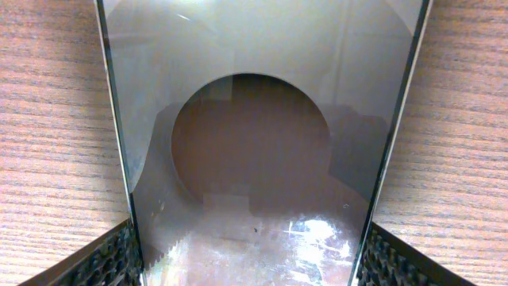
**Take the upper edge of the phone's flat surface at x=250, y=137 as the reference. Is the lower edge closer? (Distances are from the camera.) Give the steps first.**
Normal (right, down, forward): (-0.02, 0.35, -0.94)
Result: no

